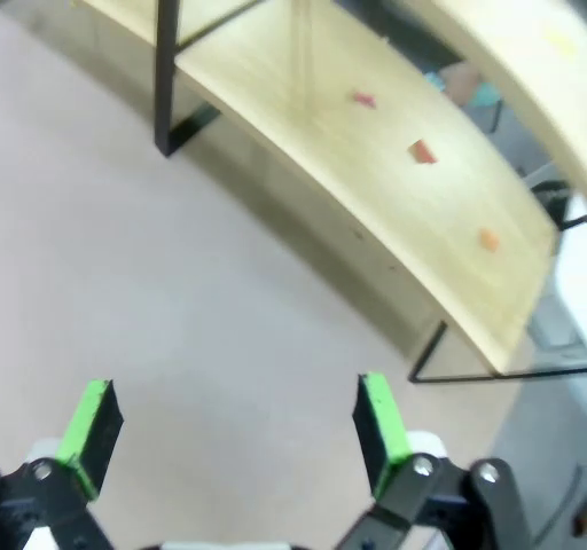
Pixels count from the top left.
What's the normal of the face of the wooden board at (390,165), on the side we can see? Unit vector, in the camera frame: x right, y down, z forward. x=0.32, y=-0.20, z=-0.92
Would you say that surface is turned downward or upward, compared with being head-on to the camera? Up
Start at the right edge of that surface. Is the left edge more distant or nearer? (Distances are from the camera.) Nearer
